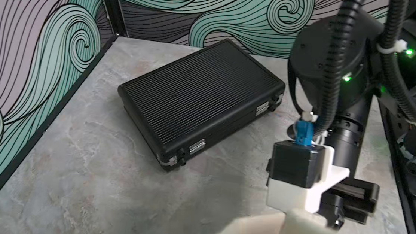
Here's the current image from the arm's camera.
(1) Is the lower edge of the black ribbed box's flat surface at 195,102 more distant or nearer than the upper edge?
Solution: nearer
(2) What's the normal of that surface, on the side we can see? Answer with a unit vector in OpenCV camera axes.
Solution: (-0.03, -0.67, -0.74)
